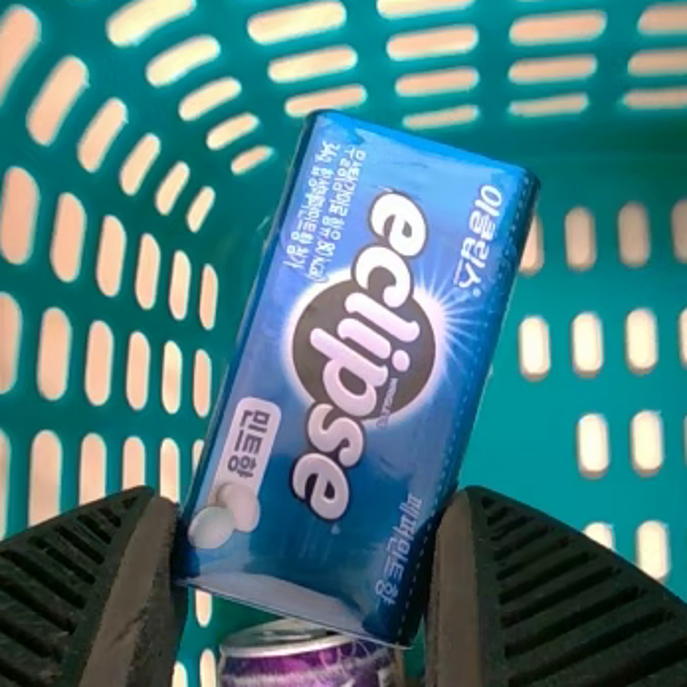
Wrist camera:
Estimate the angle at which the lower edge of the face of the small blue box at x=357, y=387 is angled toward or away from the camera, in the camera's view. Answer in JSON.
{"direction": "toward", "degrees": 6}
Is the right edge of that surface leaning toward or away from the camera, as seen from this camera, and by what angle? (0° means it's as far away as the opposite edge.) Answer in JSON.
{"direction": "away", "degrees": 2}
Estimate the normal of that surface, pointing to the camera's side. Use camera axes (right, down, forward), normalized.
x=0.02, y=-0.16, z=-0.99
